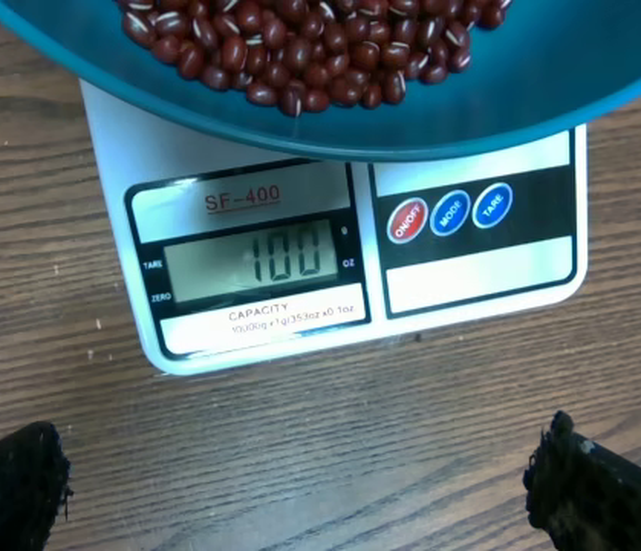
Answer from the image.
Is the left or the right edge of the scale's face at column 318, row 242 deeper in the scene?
Right
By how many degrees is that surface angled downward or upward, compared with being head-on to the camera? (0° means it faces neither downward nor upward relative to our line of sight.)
10 degrees down
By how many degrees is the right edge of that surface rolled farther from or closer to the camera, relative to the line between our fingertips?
7 degrees farther
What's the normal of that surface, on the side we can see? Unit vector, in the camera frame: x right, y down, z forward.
(0.14, 0.23, -0.96)
